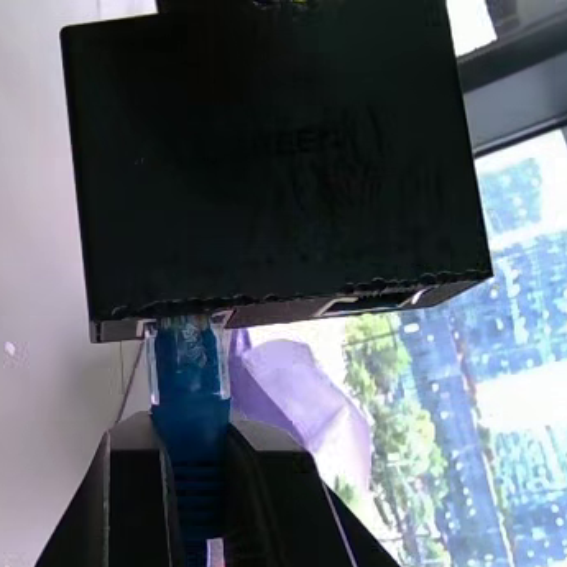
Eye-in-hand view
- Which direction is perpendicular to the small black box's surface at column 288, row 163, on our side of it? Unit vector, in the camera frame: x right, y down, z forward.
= (0.18, -0.25, -0.95)
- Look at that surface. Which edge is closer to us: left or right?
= Left.
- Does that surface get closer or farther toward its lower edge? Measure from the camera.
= Closer.
